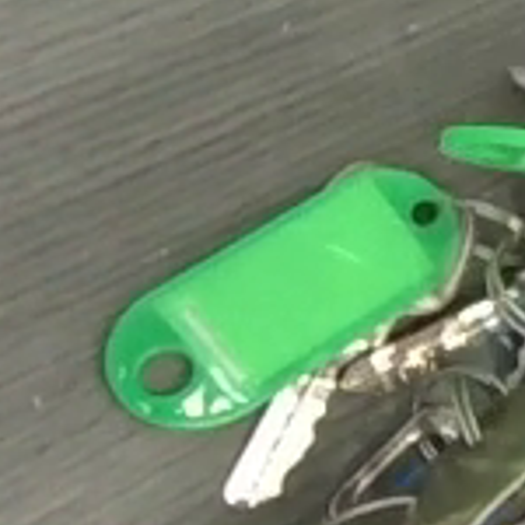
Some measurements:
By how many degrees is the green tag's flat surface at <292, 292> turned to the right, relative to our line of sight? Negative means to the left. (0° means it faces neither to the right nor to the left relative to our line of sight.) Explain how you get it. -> Normal (right, down, forward): [0.21, 0.07, -0.98]
Result: 13
